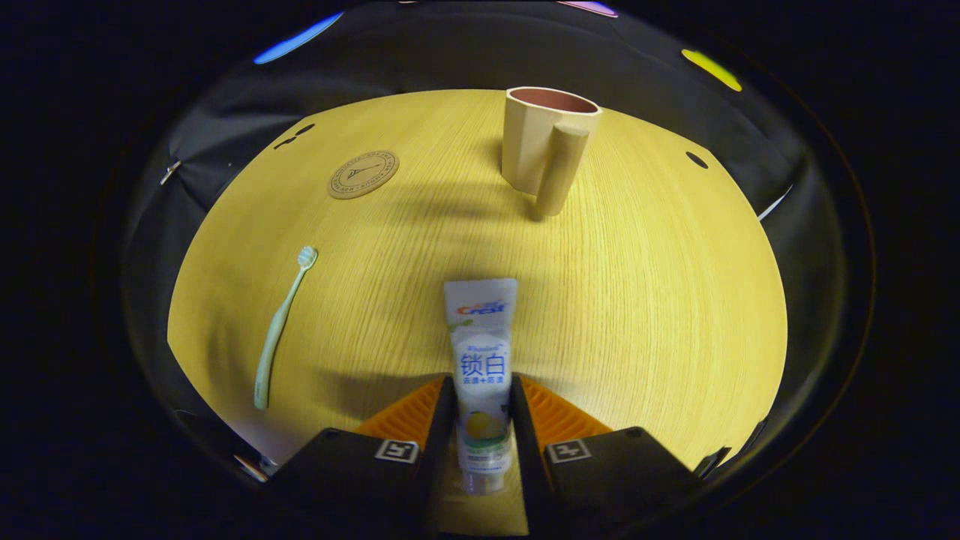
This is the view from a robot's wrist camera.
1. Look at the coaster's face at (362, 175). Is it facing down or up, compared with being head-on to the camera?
up
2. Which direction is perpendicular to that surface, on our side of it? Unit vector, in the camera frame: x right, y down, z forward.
(-0.03, -0.42, -0.91)
